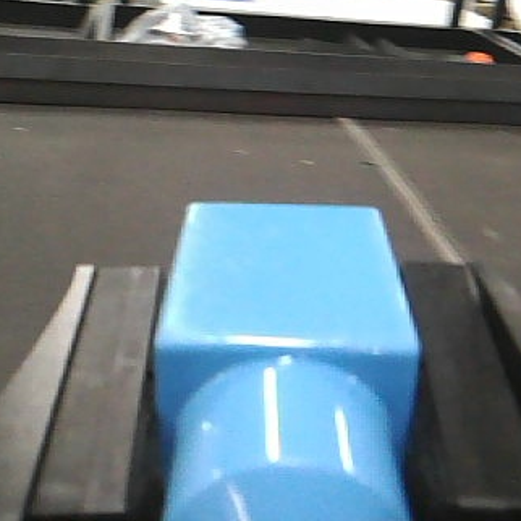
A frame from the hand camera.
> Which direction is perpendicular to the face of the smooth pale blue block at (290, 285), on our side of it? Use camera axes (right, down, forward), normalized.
[0.07, -0.85, -0.53]
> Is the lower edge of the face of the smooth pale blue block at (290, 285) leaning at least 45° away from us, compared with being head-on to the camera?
Nope
